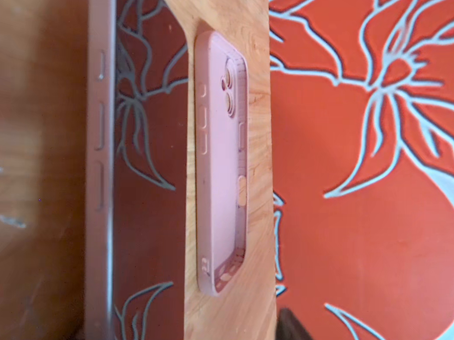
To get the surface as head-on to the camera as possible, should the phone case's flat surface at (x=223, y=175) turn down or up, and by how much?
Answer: 0°.
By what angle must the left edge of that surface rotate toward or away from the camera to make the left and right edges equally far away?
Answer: Turn it away from the camera by 68°.
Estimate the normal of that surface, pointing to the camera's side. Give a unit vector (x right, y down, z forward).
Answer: [0.93, -0.01, -0.36]
